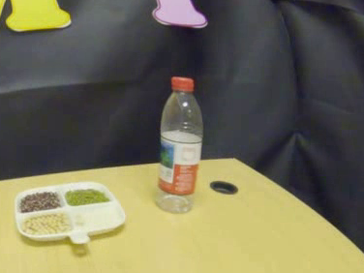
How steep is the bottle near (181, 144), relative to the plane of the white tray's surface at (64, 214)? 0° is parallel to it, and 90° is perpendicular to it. 81 degrees
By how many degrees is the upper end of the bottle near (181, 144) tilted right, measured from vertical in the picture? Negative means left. 4
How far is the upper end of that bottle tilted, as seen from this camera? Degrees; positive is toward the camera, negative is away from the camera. 8
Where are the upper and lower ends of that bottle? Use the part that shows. (181, 77) and (172, 212)
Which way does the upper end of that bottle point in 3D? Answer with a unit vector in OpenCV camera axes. x=0.10, y=-0.99, z=-0.09
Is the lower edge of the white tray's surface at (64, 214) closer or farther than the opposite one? closer
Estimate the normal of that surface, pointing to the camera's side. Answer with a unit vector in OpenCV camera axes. x=0.08, y=-0.96, z=-0.25
